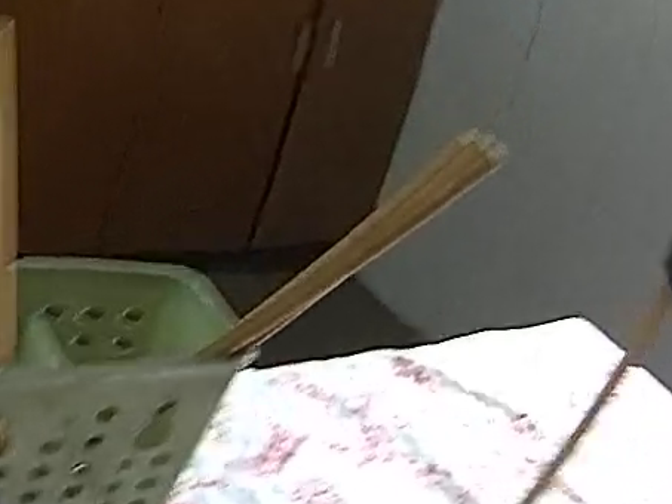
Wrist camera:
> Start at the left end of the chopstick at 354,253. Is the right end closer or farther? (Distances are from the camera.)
Closer
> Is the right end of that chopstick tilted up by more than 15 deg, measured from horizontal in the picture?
Yes
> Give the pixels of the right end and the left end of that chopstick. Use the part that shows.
495,134 and 204,363
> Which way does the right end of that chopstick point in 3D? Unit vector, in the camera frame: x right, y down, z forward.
[0.75, -0.56, -0.35]
